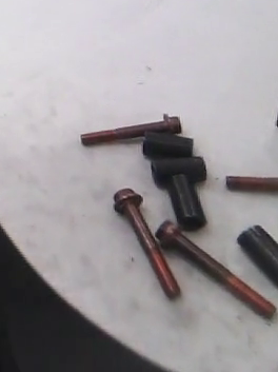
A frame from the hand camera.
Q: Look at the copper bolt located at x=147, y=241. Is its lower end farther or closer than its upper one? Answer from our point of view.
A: Closer.
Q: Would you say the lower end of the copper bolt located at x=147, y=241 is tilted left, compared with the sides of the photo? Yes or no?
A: No.
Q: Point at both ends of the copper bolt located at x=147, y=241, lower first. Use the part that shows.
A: x=177, y=297 and x=120, y=190
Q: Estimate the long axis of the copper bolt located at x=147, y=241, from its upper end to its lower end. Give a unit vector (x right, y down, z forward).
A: [0.40, 0.78, -0.48]
